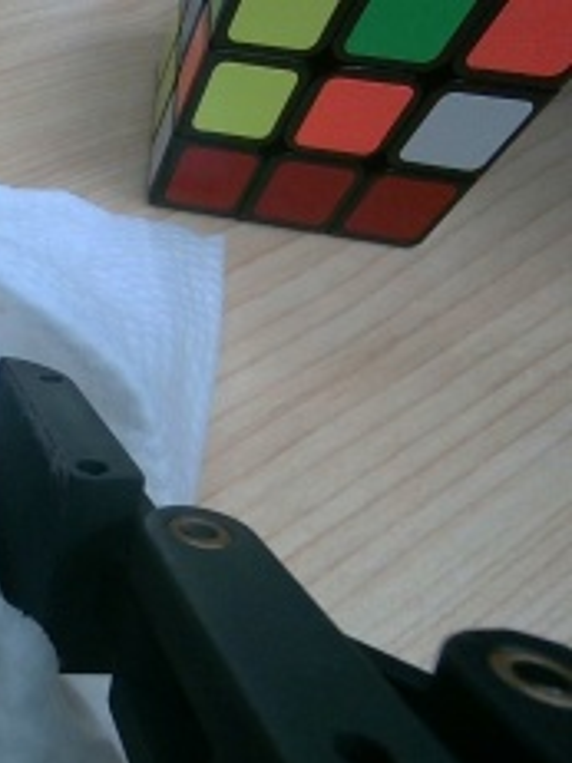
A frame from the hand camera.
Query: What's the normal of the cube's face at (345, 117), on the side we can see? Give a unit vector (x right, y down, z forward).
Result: (0.03, 0.81, -0.59)
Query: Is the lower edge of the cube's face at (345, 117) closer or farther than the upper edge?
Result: farther
